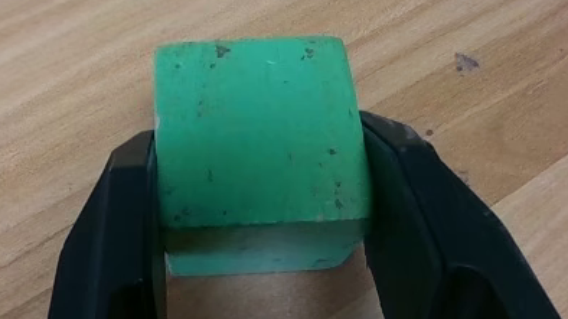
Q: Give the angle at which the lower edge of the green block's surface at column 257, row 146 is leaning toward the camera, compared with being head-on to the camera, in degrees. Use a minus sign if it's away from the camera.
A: 24
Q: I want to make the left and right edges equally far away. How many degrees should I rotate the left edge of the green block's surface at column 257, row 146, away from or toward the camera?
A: Turn it away from the camera by 5°.
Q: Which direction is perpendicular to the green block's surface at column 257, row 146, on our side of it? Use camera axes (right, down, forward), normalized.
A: x=0.12, y=-0.39, z=-0.91
